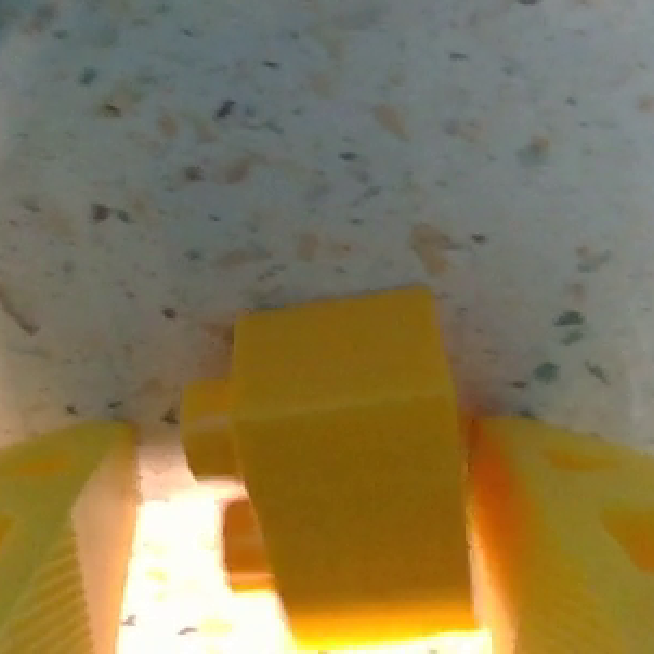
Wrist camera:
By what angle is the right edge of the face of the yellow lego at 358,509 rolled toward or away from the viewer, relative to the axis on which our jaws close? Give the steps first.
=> Normal (right, down, forward): [0.04, 0.59, -0.81]
Line between the fingertips: [1.00, -0.01, 0.03]
Result: 0 degrees.
